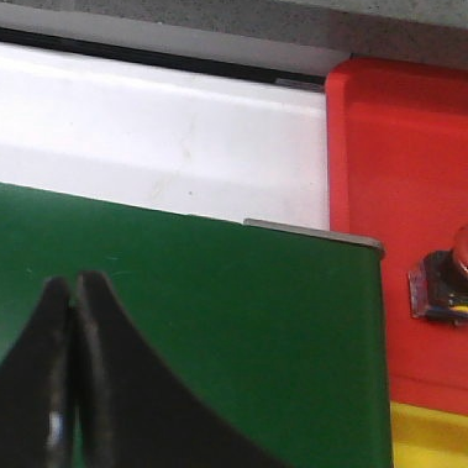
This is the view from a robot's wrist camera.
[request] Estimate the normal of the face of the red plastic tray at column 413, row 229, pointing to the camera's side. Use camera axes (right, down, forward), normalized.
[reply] x=0.25, y=-0.44, z=-0.86
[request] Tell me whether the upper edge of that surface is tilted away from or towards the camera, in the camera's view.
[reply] Away.
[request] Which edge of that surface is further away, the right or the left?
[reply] Right.
